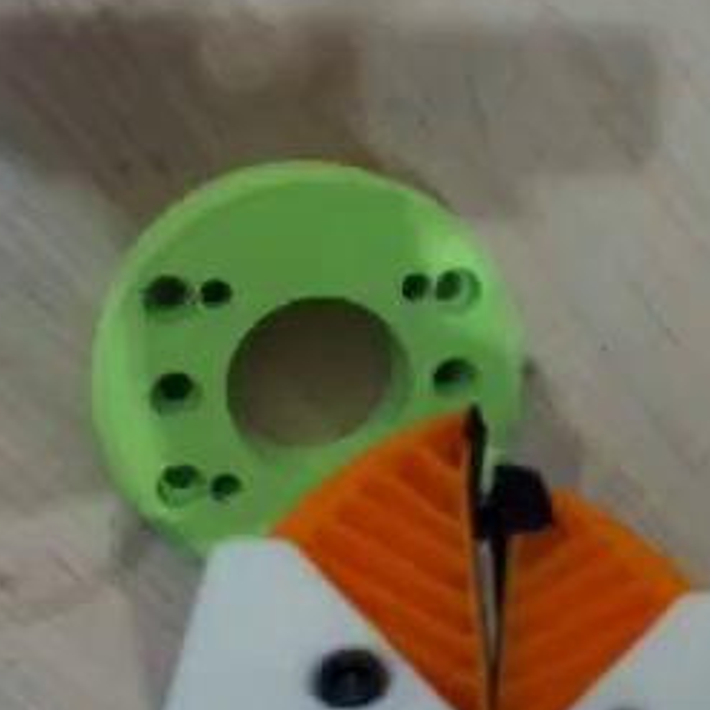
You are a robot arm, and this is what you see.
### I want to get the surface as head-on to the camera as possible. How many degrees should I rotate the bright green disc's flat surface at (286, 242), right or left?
turn it left by 7 degrees

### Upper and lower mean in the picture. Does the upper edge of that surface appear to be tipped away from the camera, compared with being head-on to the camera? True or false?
false

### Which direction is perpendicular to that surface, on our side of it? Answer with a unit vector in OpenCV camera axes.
(0.19, 0.24, -0.95)

